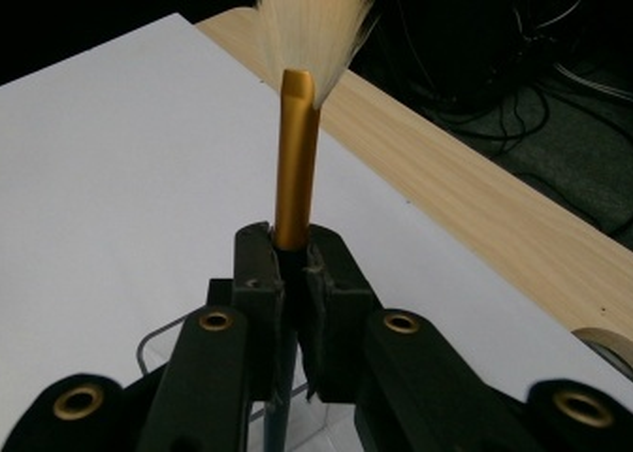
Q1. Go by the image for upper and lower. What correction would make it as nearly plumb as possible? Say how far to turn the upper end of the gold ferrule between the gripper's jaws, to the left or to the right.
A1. Turn it to the left by 6°.

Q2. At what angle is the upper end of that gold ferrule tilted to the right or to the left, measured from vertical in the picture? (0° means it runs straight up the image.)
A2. To the right by 3°.

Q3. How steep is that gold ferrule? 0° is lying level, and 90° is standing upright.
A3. 61°.

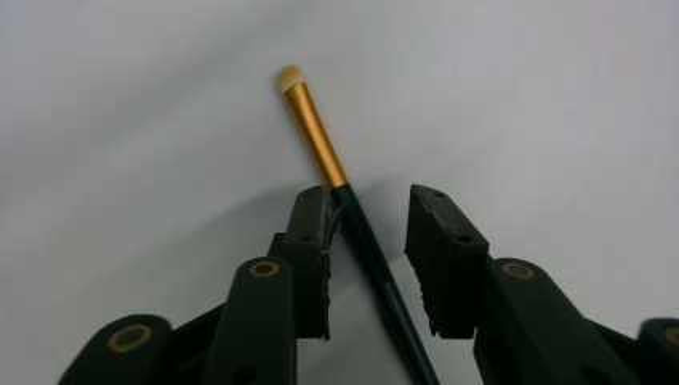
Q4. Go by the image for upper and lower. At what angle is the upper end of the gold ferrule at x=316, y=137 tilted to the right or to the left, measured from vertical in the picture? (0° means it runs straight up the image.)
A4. To the left by 24°.

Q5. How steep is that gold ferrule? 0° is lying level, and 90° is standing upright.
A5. 2°.

